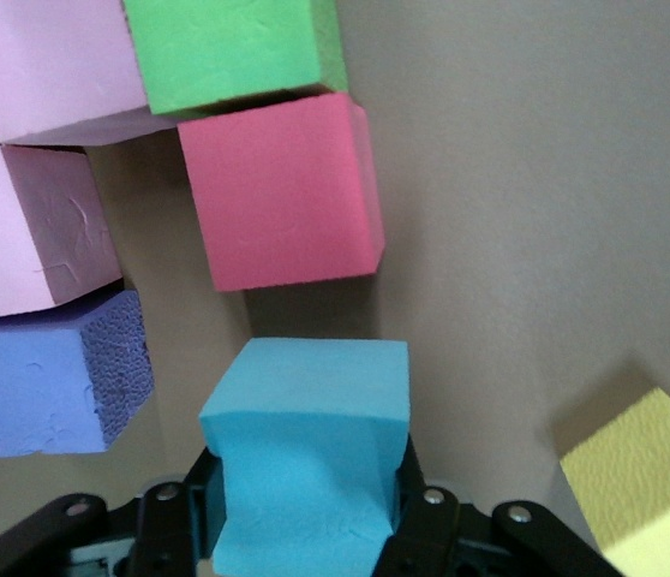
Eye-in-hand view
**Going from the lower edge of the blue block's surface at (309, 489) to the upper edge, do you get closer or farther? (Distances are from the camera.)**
Closer.

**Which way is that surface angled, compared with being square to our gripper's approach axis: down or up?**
Down.

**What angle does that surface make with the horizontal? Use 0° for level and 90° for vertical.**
6 degrees.

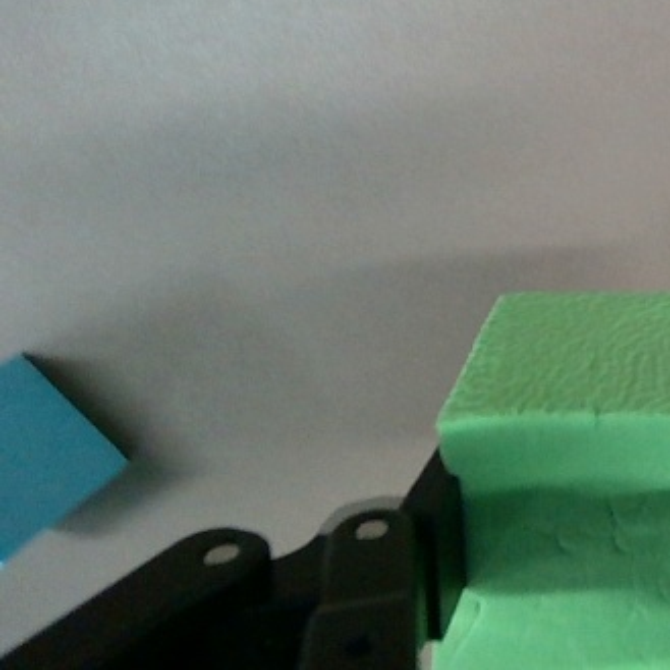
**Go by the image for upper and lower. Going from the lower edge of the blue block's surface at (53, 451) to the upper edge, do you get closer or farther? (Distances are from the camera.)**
Farther.

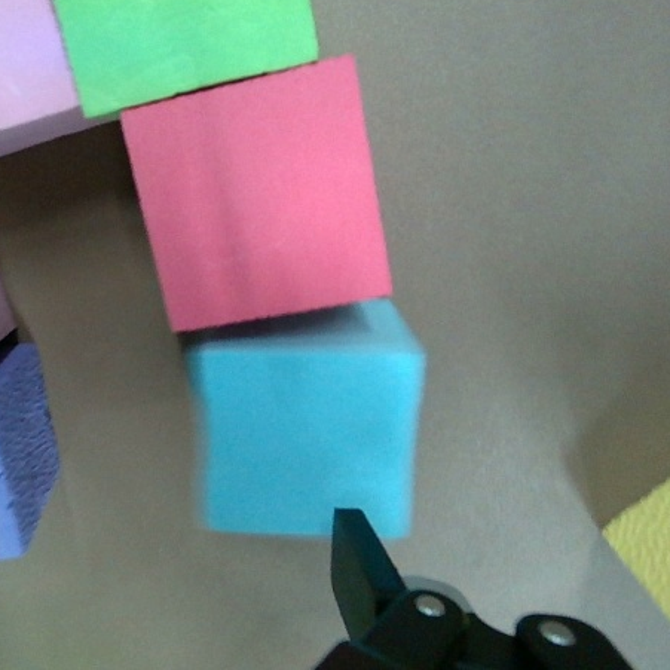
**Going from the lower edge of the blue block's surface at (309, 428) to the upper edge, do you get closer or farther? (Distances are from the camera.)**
Closer.

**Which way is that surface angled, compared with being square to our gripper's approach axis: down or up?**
Down.

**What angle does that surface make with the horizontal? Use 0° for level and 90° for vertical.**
1 degree.

